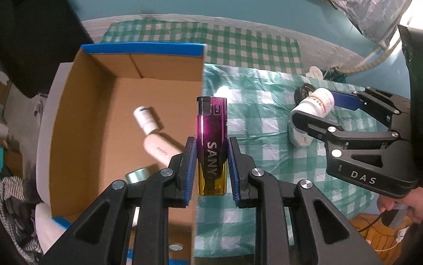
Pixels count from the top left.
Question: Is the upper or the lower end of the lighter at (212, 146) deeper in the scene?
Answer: Lower.

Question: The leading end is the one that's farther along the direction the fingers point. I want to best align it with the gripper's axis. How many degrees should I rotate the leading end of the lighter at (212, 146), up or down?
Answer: Turn it 69° down.

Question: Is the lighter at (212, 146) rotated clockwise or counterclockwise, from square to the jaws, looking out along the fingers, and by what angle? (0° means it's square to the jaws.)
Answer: 1° clockwise.

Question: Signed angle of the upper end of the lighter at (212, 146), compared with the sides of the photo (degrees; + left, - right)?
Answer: -1

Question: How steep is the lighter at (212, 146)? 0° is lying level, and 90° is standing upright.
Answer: 16°.

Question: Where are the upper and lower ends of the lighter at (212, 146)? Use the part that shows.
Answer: (213, 96) and (211, 195)

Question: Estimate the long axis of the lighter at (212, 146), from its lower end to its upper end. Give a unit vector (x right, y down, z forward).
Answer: [0.02, -0.99, -0.11]

